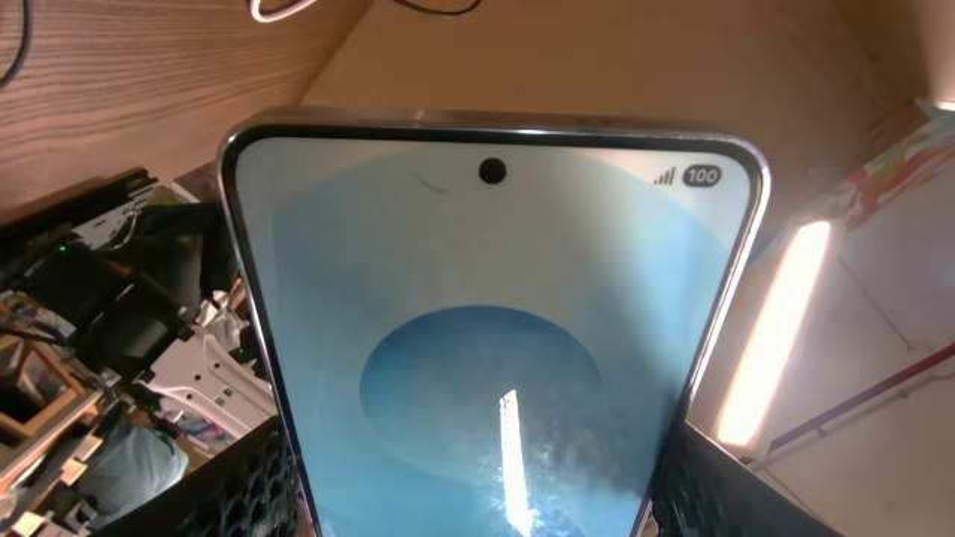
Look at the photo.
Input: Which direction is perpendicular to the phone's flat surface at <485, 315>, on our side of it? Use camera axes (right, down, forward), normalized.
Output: [-0.02, 0.48, -0.88]
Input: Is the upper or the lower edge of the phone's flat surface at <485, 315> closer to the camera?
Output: Upper
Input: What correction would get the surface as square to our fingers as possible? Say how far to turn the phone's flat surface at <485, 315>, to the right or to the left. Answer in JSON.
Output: {"turn": "right", "degrees": 1}
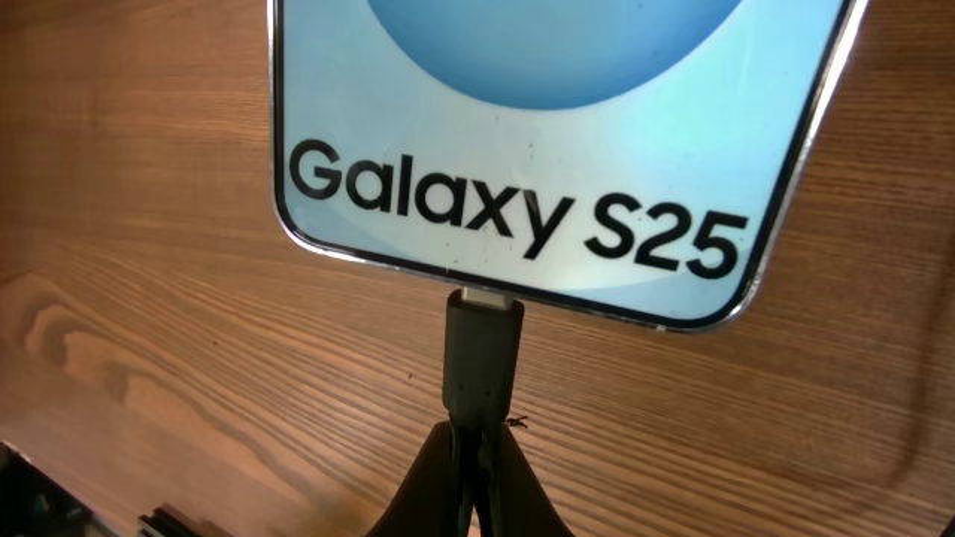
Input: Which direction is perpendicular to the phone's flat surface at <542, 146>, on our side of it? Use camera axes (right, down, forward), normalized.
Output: [-0.22, 0.26, -0.94]
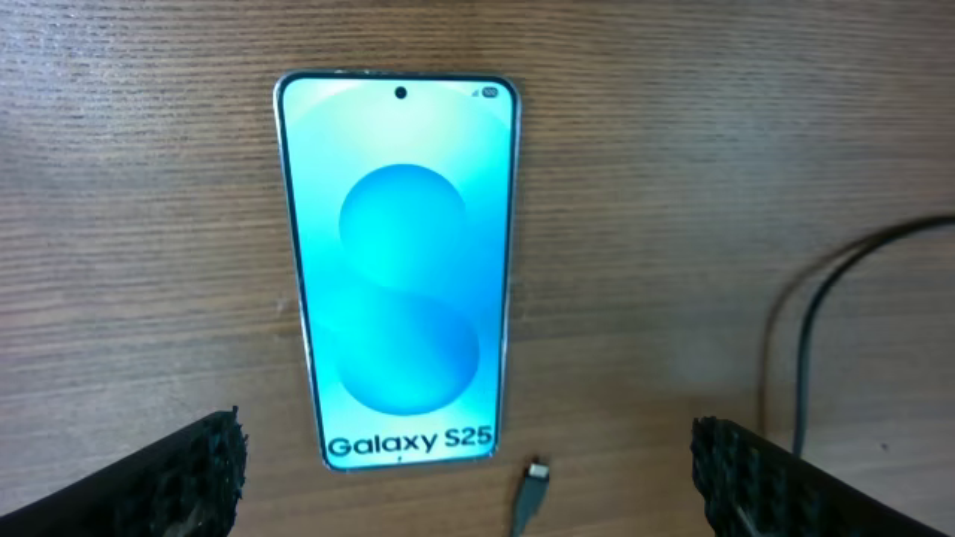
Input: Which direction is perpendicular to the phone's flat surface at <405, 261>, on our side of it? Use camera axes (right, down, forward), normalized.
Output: [0.16, 0.38, -0.91]
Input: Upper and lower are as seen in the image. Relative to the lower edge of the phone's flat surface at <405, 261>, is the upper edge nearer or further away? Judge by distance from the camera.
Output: Nearer
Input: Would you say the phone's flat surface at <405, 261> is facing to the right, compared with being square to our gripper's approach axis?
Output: Yes
